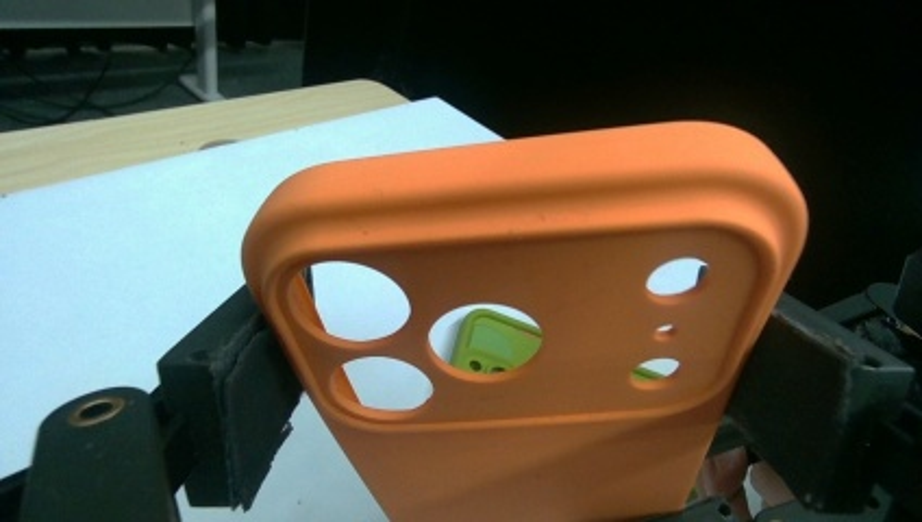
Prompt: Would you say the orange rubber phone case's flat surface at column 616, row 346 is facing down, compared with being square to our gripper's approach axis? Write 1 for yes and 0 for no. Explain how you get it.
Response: Normal (right, down, forward): [-0.04, 0.62, -0.79]
Fingers: [0.00, -0.30, 0.95]
Result: 1

